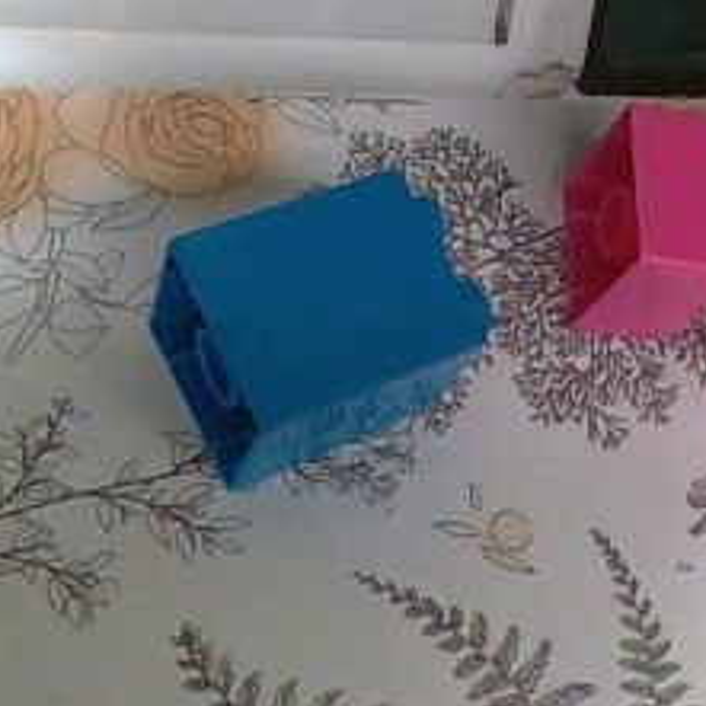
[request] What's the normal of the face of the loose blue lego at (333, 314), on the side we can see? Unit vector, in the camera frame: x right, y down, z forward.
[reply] (0.23, -0.37, -0.90)
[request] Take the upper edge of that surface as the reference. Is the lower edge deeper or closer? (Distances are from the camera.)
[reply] Closer
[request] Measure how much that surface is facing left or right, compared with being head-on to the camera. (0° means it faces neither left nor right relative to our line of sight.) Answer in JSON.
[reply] {"direction": "right", "degrees": 14}
